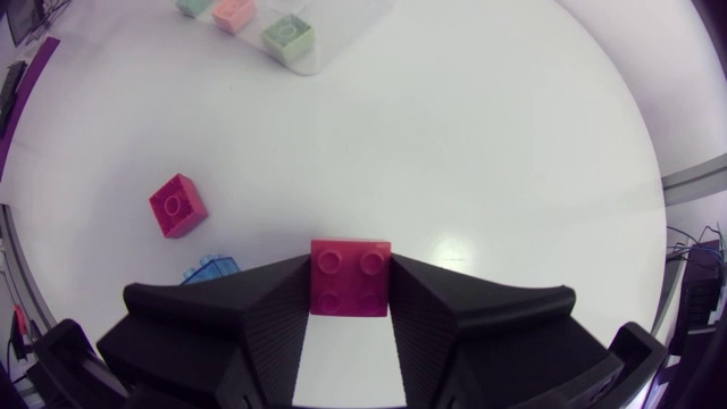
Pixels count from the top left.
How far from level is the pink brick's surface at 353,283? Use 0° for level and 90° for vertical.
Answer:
9°
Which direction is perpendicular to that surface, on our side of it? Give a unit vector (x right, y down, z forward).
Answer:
x=0.03, y=-0.03, z=-1.00
